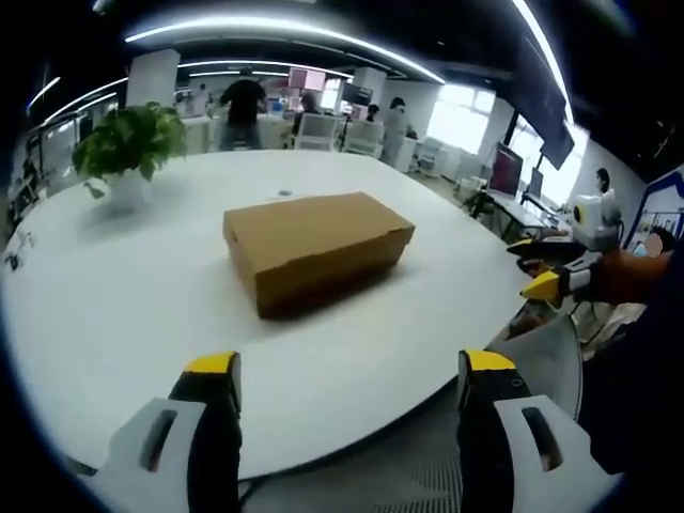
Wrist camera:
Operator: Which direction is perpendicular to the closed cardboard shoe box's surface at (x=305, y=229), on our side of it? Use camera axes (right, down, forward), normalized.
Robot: (0.19, -0.78, -0.60)
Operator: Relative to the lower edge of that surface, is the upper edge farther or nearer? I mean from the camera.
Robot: Farther
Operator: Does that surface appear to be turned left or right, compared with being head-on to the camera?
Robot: Right
